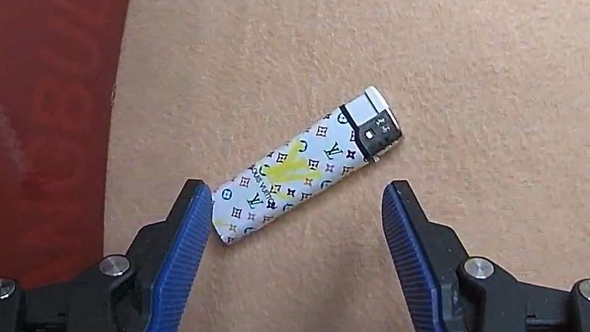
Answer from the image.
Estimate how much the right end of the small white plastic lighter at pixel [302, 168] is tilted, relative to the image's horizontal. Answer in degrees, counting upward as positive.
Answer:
33
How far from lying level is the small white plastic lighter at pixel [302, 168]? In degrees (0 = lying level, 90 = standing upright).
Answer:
1°
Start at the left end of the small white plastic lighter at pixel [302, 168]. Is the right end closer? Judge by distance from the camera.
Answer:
yes
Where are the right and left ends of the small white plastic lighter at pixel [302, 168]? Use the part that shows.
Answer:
[392, 109] and [210, 225]
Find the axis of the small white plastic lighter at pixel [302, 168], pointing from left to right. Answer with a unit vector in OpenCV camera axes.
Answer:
x=0.82, y=-0.53, z=-0.23
